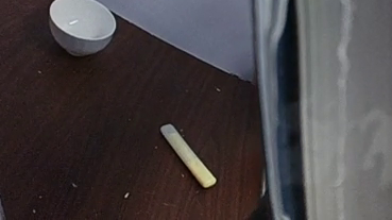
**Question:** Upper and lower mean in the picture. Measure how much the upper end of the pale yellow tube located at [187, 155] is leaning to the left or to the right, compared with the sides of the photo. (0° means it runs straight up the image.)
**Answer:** left by 39 deg

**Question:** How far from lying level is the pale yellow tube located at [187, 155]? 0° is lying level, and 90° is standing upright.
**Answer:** 3 deg

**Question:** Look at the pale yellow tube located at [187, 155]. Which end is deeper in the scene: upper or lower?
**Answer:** upper

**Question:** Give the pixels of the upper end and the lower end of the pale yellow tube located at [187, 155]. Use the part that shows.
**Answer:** [164, 125] and [212, 185]

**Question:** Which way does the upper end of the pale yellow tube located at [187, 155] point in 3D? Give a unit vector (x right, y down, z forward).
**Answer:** (-0.56, -0.68, 0.48)

